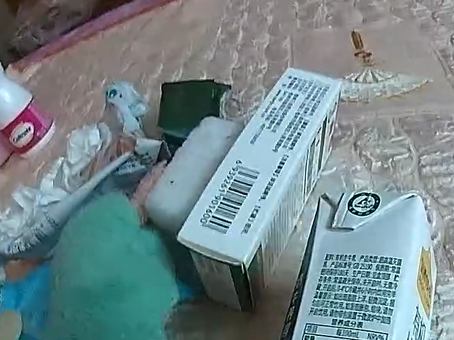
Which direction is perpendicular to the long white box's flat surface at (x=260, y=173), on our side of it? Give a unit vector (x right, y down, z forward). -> x=-0.09, y=-0.61, z=-0.78
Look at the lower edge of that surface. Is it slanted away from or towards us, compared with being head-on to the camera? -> towards
